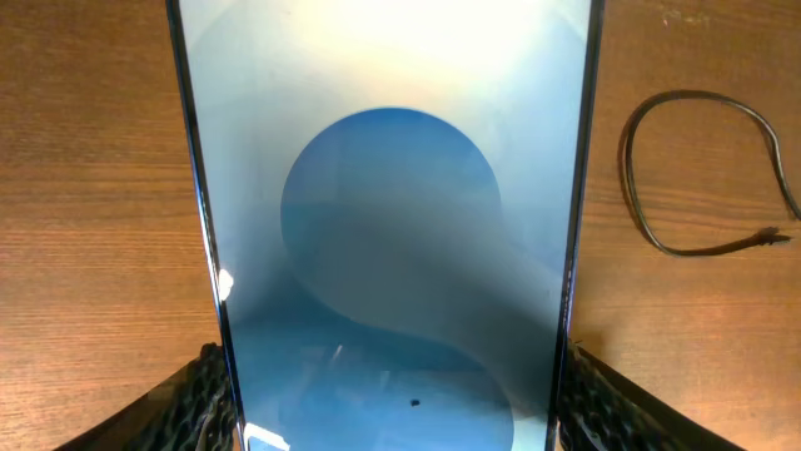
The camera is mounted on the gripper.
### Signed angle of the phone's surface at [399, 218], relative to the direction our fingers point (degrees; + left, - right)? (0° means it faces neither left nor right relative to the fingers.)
-2

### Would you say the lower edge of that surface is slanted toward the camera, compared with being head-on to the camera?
nope

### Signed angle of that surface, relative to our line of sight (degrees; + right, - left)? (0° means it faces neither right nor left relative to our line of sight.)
2

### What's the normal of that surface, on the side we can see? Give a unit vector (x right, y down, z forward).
x=0.03, y=0.26, z=-0.97

